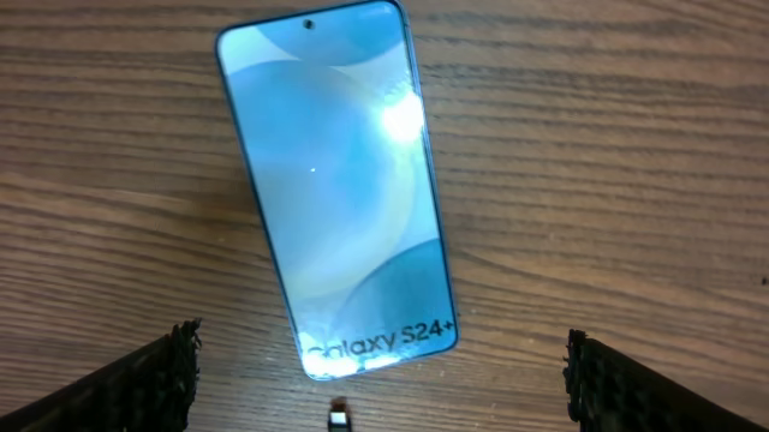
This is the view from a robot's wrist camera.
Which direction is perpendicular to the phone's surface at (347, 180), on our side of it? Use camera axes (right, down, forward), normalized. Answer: [0.08, 0.23, -0.97]
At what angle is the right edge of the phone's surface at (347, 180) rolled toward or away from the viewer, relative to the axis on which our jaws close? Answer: away by 5 degrees
